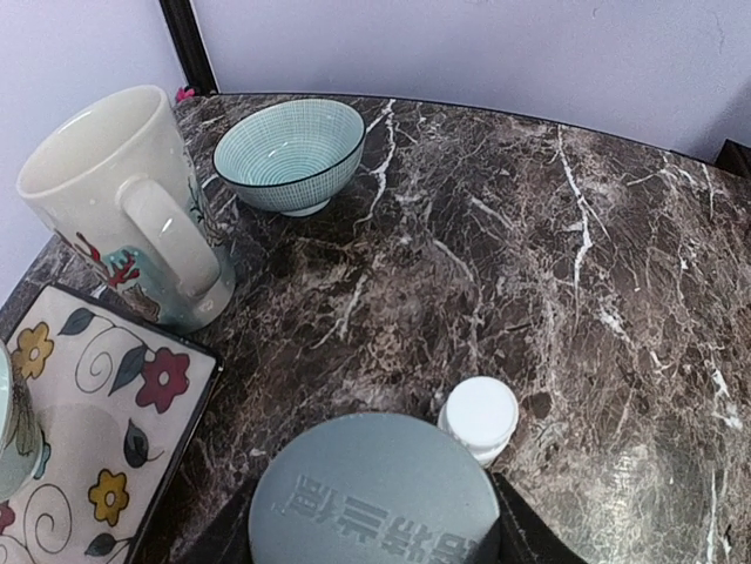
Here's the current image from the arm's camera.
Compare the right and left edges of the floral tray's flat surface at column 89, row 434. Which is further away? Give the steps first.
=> Normal (right, down, forward): [-0.10, -0.57, -0.81]
Result: left
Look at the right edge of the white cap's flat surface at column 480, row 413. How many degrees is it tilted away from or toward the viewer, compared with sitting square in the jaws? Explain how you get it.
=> Normal (right, down, forward): [-0.09, -0.55, -0.83]
Line between the fingertips: [1.00, -0.02, 0.01]
Result: 5 deg toward
